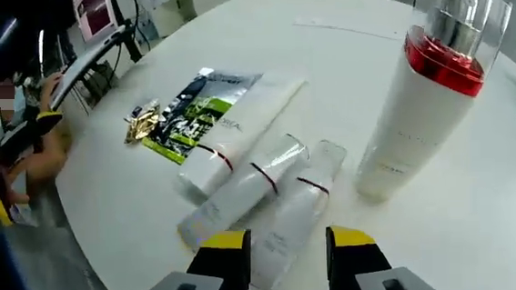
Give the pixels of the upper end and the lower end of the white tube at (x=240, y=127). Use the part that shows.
(x=294, y=71) and (x=191, y=186)
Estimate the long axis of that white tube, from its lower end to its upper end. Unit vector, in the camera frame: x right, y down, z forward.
x=0.50, y=-0.67, z=0.54
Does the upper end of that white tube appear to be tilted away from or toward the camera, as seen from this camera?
Away
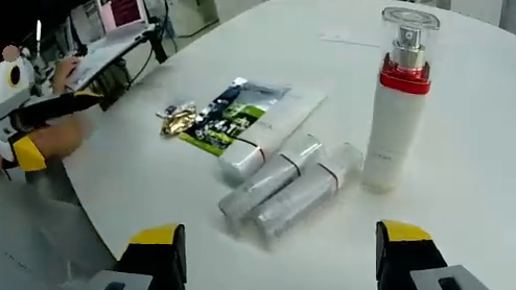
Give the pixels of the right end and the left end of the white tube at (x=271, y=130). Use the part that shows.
(x=316, y=86) and (x=226, y=174)
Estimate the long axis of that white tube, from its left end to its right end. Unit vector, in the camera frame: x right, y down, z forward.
x=0.60, y=-0.59, z=0.54
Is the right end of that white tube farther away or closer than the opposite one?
Farther away
